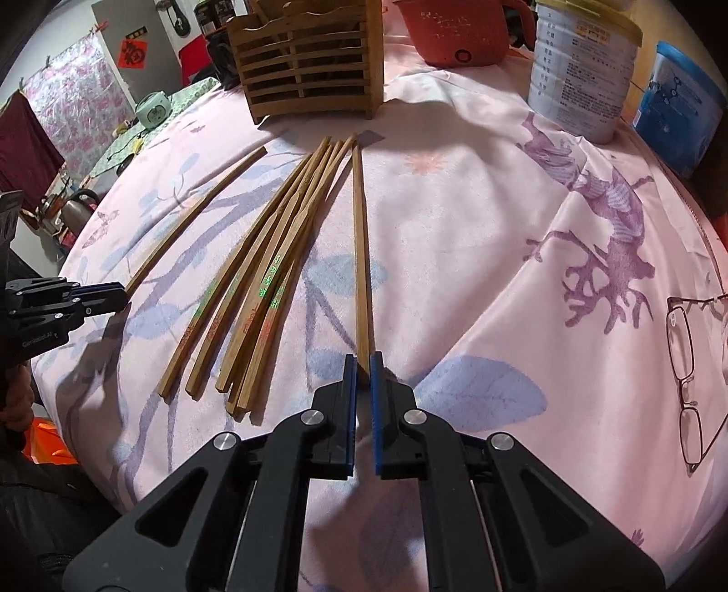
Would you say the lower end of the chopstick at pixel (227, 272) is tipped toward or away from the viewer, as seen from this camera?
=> Toward the viewer
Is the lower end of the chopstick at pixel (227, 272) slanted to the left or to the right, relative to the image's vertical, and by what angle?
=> 32° to the left
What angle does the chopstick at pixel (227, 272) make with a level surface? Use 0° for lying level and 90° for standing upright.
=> 1°
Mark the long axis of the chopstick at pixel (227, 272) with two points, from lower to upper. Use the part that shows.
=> (162, 397) and (311, 159)
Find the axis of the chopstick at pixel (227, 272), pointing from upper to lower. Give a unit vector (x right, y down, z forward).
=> (-0.36, 0.84, -0.40)
